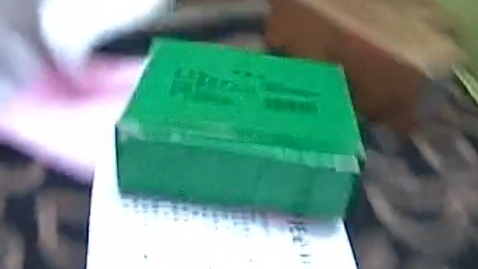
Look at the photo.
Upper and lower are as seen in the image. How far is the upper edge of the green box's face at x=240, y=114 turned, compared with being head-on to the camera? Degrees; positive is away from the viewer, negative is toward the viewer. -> 58
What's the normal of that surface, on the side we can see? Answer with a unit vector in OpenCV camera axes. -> (0.13, -0.83, -0.55)
